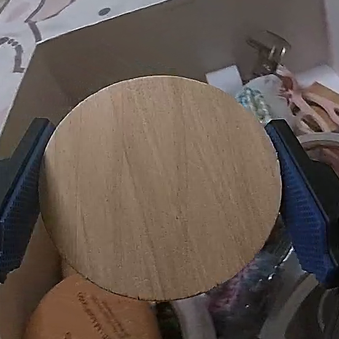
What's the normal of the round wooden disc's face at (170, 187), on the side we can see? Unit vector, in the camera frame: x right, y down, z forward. (-0.04, -0.27, -0.96)
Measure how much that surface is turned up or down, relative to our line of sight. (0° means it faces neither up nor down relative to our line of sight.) Up by 13 degrees.
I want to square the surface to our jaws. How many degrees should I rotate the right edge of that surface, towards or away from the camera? Turn it away from the camera by 3 degrees.
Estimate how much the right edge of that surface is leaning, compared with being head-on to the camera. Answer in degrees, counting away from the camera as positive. -2
